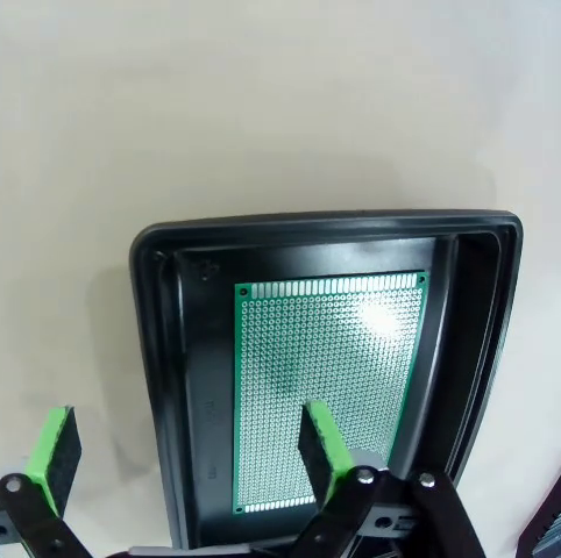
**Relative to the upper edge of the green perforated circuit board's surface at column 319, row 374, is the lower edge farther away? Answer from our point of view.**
yes

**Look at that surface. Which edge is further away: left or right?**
right

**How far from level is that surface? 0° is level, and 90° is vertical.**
1 deg

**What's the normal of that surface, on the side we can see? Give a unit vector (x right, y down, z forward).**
x=0.28, y=0.31, z=-0.91

